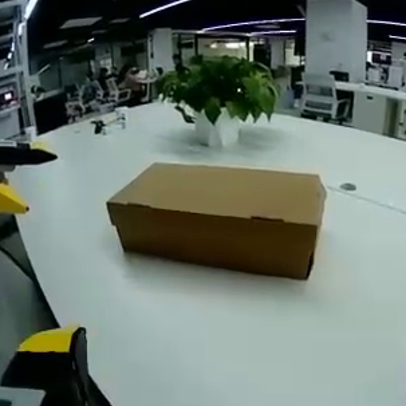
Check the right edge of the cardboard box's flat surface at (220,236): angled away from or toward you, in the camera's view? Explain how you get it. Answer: Normal (right, down, forward): (-0.35, 0.50, -0.79)
Result: toward me
